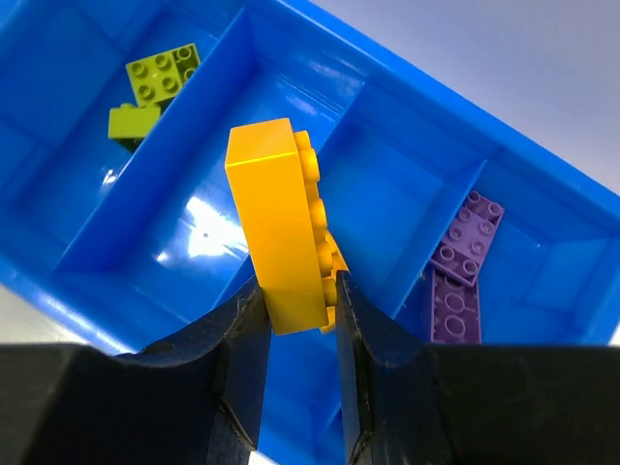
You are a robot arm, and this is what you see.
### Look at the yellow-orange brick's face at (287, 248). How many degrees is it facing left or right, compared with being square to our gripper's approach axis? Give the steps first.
Normal (right, down, forward): x=0.08, y=0.59, z=-0.80
Fingers: x=0.02, y=-0.77, z=0.64
Result: 7 deg right

